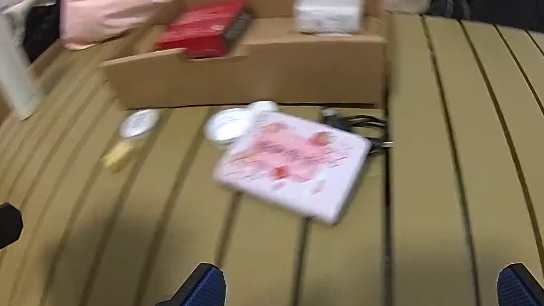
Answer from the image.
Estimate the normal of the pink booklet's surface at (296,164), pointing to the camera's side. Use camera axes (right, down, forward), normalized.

(-0.25, -0.55, -0.80)

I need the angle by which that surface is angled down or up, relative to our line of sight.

32° up

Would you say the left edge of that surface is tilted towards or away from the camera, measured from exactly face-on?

away from the camera

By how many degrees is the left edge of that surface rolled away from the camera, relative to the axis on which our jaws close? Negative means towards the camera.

1

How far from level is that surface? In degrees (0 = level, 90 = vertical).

9°

